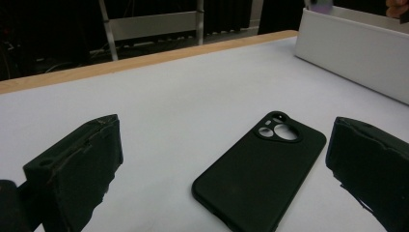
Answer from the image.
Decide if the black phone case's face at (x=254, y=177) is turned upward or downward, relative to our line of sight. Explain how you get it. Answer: Normal (right, down, forward): (0.04, -0.78, -0.62)
Result: up
